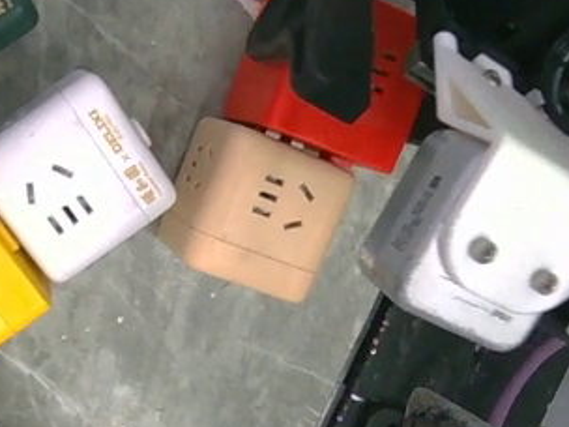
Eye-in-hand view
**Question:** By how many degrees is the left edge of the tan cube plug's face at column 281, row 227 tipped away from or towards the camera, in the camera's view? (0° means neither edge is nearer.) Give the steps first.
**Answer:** Normal (right, down, forward): [0.34, 0.20, -0.92]
Result: towards by 20°

